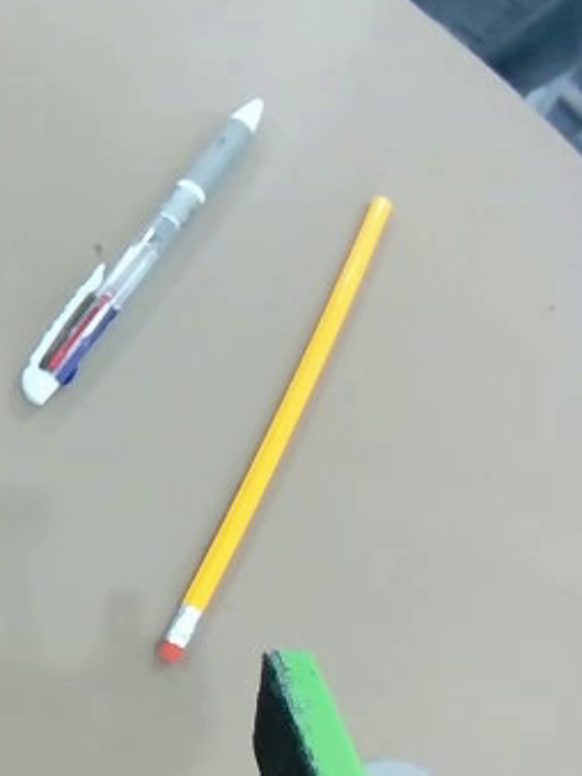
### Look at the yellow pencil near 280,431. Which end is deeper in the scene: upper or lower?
Upper.

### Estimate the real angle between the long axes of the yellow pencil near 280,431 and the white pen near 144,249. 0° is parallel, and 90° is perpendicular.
8 degrees.

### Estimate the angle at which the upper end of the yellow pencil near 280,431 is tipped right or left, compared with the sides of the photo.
26 degrees right.

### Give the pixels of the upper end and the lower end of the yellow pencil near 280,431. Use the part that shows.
384,197 and 163,659

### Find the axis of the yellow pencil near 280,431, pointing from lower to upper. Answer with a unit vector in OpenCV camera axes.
x=0.40, y=-0.81, z=0.43

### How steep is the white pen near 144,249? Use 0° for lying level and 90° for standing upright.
2 degrees.

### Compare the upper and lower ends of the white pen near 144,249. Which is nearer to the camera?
Lower.

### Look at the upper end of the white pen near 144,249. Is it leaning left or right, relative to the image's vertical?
Right.

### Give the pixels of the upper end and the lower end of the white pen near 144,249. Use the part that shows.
264,102 and 25,397

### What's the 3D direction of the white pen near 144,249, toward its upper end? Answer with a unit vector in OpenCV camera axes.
x=0.52, y=-0.75, z=0.41

